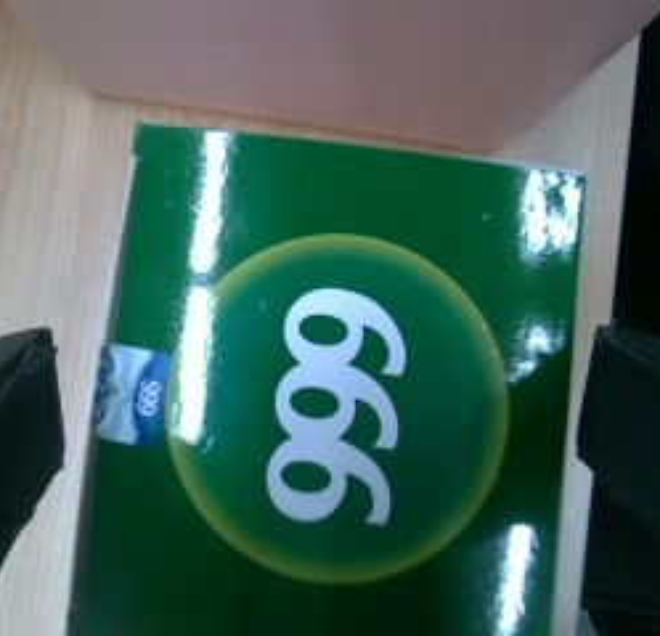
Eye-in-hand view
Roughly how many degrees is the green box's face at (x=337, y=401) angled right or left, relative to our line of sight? 7 degrees right
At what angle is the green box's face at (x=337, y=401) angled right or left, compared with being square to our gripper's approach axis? 1 degree left
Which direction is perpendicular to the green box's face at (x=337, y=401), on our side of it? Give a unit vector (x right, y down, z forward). (0.11, -0.09, -0.99)
